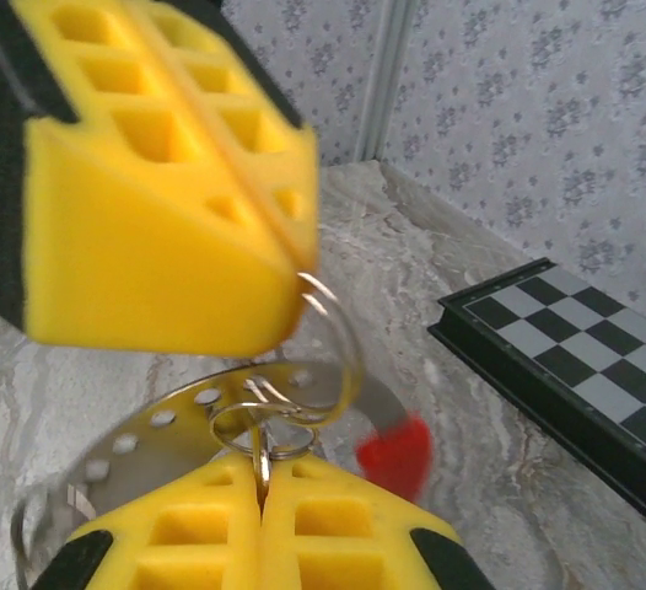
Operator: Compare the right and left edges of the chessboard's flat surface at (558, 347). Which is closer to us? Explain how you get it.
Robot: Normal (right, down, forward): (0.14, -0.77, -0.62)
Result: the left edge
